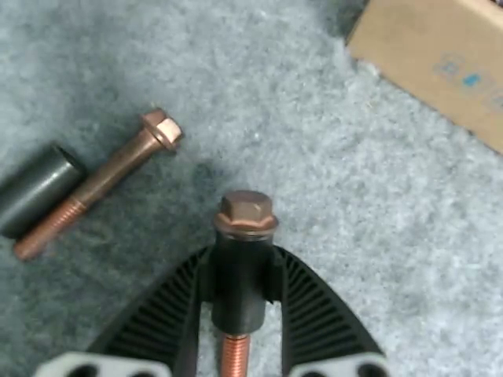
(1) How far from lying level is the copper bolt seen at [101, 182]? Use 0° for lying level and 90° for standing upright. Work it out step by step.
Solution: Ends: left [18, 256]; right [172, 119]
Axis, right to left (right, down, forward): x=-0.73, y=0.68, z=-0.05
Up: x=0.05, y=-0.18, z=-0.98
Result: 6 deg
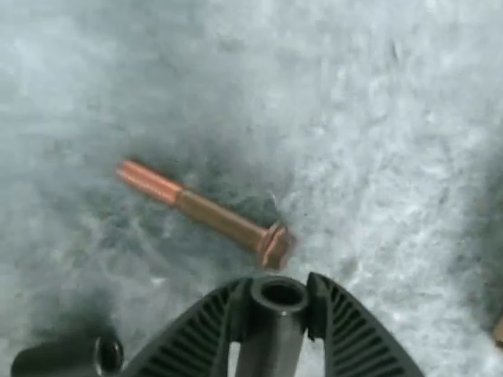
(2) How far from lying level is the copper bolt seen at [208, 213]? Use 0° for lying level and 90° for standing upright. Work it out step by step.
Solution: Ends: right [290, 255]; left [119, 166]
Axis, left to right (right, down, forward): x=0.86, y=0.42, z=-0.29
Up: x=-0.18, y=-0.11, z=-0.98
Result: 5 deg
